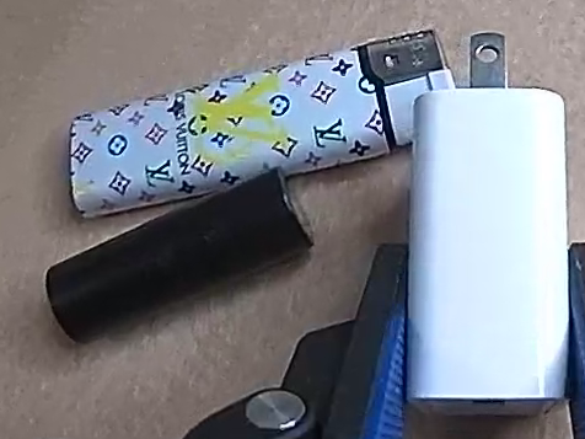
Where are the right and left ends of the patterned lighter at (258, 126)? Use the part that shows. (451, 76) and (66, 176)
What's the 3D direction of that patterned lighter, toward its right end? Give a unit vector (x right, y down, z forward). (0.95, -0.24, -0.20)
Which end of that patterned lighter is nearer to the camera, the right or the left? The right end
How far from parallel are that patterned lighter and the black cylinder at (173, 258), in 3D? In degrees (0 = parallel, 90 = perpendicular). 11°
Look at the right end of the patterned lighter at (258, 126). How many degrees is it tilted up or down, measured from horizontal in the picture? 15° up
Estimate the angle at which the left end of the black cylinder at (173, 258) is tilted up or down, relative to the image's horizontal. 23° down
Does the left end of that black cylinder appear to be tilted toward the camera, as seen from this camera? No
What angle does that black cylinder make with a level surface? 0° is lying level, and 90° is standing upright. 1°
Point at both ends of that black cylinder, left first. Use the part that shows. (51, 309) and (297, 205)
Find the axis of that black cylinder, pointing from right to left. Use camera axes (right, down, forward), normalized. (-0.91, 0.40, 0.11)
